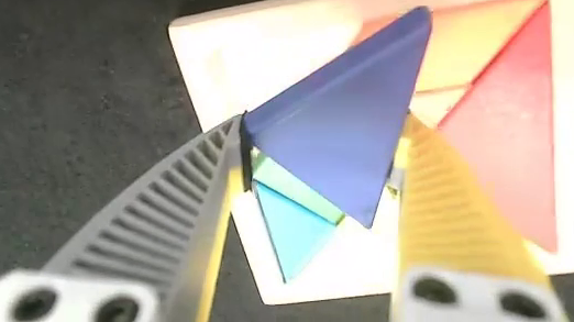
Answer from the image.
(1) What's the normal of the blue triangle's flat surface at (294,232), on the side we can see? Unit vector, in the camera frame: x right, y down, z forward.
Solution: [-0.02, 0.64, -0.77]
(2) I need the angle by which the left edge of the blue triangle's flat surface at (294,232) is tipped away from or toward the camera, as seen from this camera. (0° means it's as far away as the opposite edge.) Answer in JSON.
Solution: {"direction": "none", "degrees": 0}
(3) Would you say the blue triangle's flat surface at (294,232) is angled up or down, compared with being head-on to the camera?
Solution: down
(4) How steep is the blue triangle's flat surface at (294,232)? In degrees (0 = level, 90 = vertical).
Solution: 3 degrees
